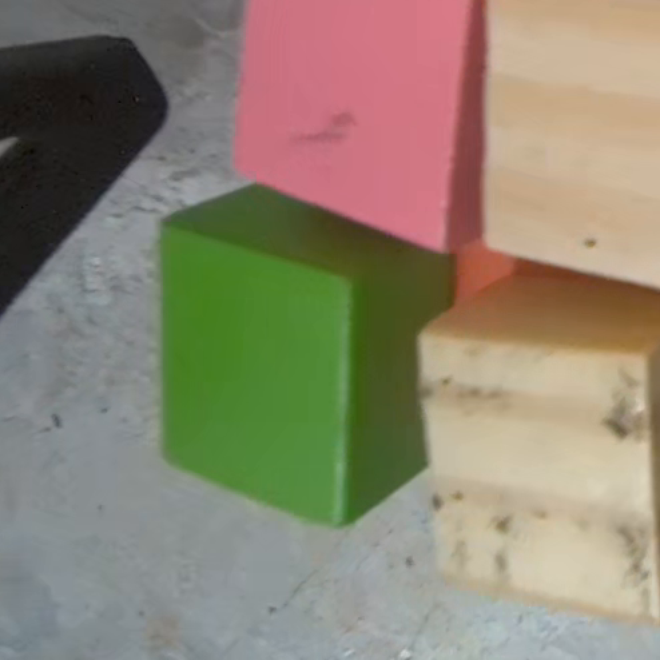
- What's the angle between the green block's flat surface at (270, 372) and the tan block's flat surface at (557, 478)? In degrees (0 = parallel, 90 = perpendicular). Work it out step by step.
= Normal (right, down, forward): x=-0.72, y=0.37, z=-0.59
Other normal: x=-0.72, y=0.40, z=-0.57
Result: 2°
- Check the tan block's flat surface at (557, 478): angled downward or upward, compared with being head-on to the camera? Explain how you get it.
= Normal (right, down, forward): x=-0.72, y=0.40, z=-0.57
Result: downward
